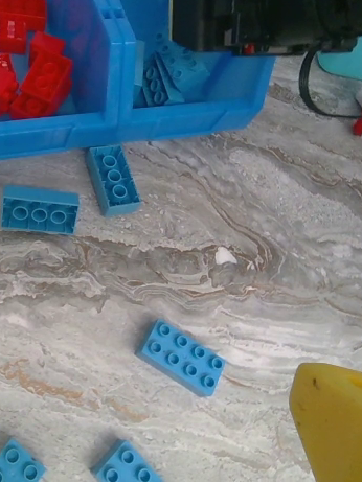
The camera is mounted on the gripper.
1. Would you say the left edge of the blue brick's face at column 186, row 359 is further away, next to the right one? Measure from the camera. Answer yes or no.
No.
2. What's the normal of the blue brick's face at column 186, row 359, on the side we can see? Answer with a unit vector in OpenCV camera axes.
[0.37, -0.36, -0.85]
